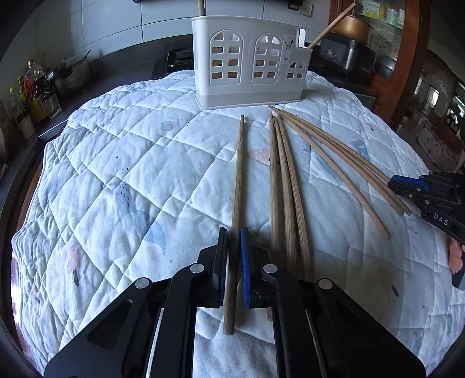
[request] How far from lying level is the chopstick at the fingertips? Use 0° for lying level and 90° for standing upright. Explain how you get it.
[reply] Ends: upper (242, 114); lower (228, 334)
Axis, lower to upper (right, down, forward): [0.07, -0.79, 0.61]
Up: [0.03, -0.62, -0.79]
Result: 1°
